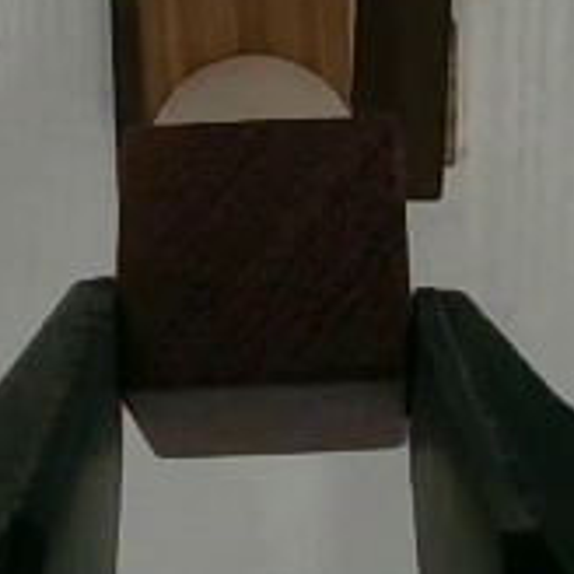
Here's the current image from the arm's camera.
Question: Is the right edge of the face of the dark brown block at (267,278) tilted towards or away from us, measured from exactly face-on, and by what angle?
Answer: 3 deg towards us

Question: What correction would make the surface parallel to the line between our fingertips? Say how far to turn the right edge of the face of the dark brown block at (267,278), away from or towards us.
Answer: turn it 2 deg away from us

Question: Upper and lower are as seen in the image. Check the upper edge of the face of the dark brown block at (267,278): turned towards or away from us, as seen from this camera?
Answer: away from us

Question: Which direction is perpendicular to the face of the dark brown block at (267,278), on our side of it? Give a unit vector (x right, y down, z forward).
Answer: [-0.04, -0.24, -0.97]

